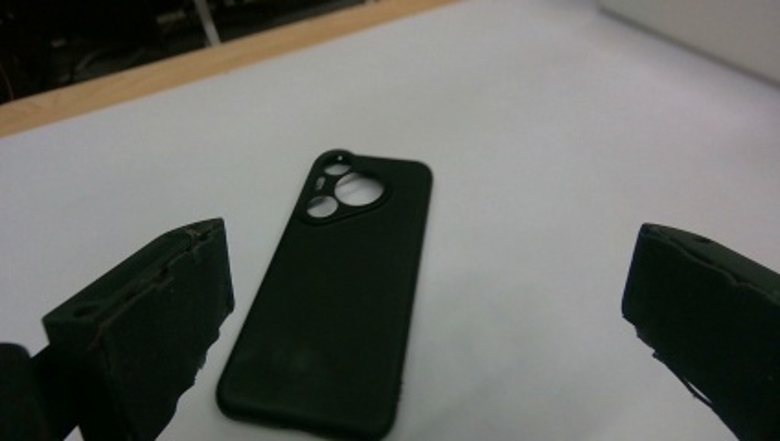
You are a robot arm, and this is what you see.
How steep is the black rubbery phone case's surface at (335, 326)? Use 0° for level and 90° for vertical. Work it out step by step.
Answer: Normal (right, down, forward): (0.00, -0.63, -0.78)
Up: (-0.01, -0.64, -0.77)
Result: 1°
